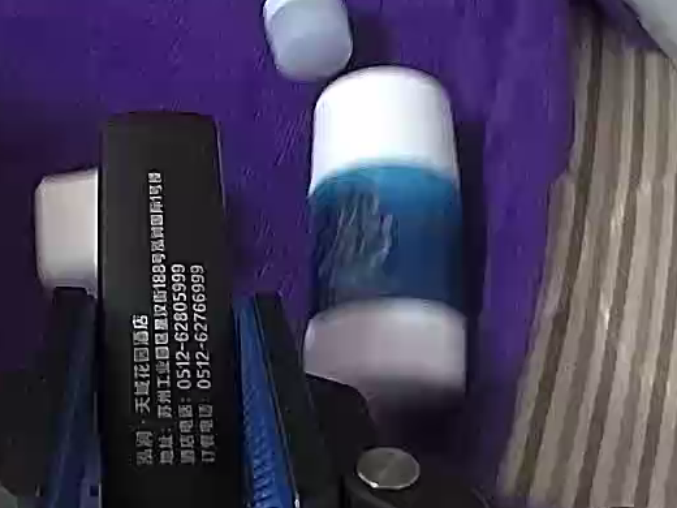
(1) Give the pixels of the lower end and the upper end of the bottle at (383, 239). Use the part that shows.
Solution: (382, 410) and (377, 68)
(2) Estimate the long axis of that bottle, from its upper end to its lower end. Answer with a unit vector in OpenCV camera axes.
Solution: (-0.01, 0.91, -0.42)
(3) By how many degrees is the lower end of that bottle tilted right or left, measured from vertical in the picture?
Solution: right by 1 degree
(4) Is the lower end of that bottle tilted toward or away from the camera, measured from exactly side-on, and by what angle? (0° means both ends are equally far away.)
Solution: toward the camera by 27 degrees
